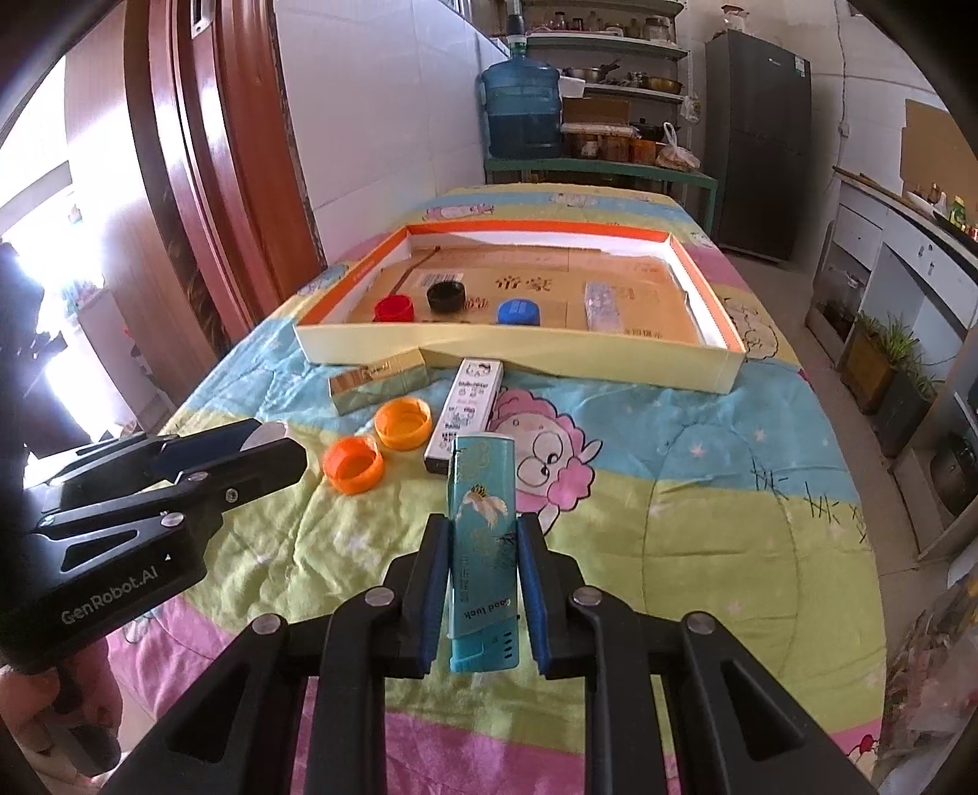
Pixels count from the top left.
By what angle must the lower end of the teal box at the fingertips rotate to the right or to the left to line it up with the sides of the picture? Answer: 0°.
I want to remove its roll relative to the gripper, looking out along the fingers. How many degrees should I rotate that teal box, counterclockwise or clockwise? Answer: 0°.
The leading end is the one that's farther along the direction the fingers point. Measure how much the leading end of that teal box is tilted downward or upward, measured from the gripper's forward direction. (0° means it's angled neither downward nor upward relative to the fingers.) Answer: 50° up.
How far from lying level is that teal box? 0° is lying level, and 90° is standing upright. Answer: 17°.
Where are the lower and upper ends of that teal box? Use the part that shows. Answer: column 485, row 672 and column 484, row 433
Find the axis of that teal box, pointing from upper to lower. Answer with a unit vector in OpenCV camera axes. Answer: (0.01, 0.87, -0.50)
